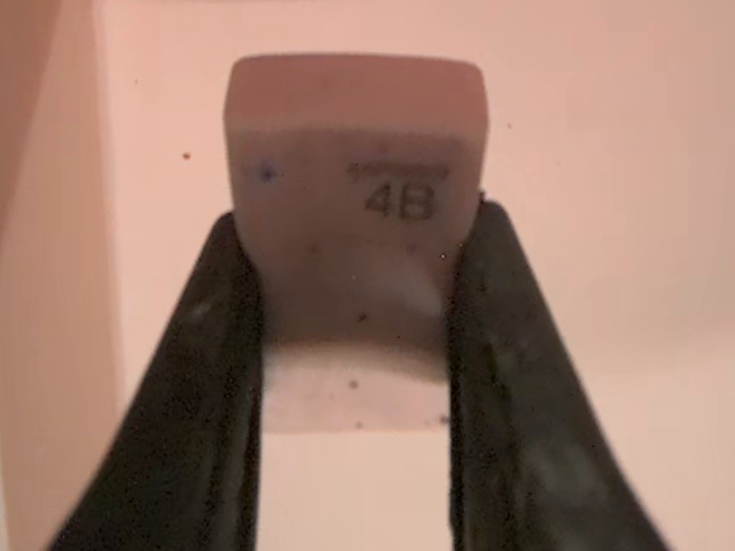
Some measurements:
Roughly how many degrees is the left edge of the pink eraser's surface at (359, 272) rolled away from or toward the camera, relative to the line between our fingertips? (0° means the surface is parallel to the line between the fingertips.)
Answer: 2° away from the camera.
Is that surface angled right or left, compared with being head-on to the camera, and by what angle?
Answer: 2° left.
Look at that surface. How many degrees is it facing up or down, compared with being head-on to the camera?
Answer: 47° down.
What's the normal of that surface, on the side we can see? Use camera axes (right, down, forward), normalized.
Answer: [-0.02, 0.73, -0.68]
